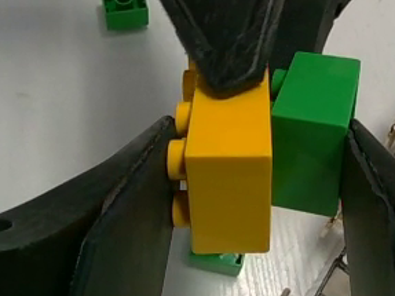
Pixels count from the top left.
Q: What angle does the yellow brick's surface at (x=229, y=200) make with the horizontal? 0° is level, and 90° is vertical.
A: 69 degrees
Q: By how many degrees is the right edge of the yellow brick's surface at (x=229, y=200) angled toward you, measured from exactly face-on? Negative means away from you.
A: 1
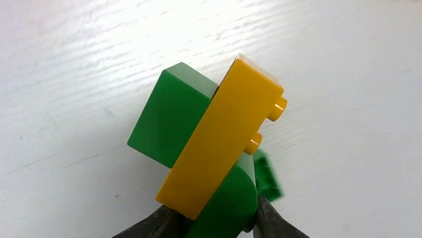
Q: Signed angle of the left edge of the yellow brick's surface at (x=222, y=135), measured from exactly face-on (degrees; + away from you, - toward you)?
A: 1
